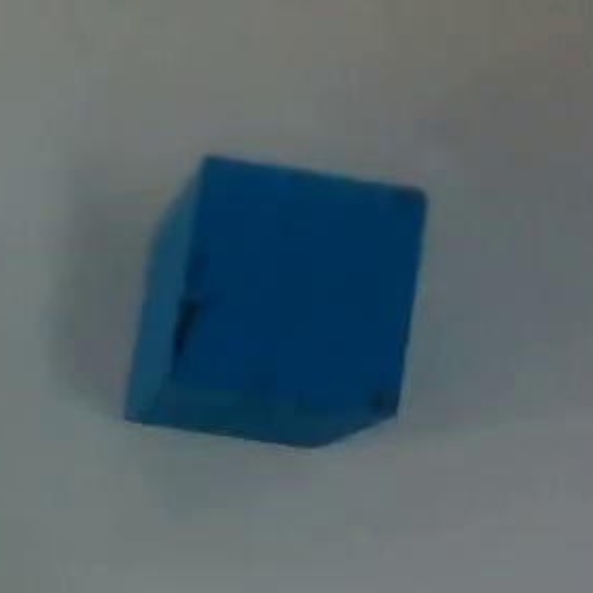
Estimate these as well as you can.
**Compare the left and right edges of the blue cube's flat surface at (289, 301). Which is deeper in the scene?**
The right edge.

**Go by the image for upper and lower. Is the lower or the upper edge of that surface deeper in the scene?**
The upper edge.

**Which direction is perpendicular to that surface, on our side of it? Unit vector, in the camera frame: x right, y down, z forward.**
x=0.26, y=-0.27, z=-0.93

